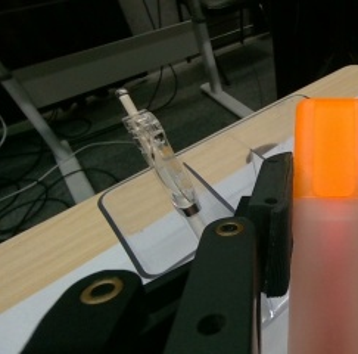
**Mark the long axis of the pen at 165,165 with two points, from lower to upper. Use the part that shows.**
204,233 and 121,89

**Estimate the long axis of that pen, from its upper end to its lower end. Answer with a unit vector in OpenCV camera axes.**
(0.46, 0.86, 0.22)

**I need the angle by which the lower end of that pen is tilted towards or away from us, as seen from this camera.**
10° away from us

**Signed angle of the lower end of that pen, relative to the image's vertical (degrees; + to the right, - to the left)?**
30

